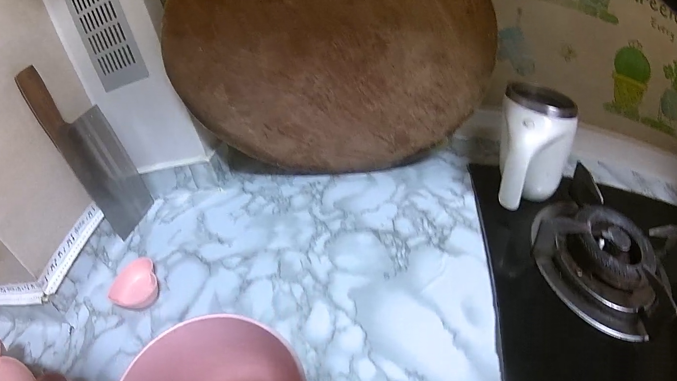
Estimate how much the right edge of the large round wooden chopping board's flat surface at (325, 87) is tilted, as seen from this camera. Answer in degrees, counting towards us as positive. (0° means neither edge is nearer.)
1
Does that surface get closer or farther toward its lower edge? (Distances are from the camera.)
farther
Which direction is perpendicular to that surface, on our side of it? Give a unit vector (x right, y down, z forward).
x=-0.01, y=0.62, z=-0.79
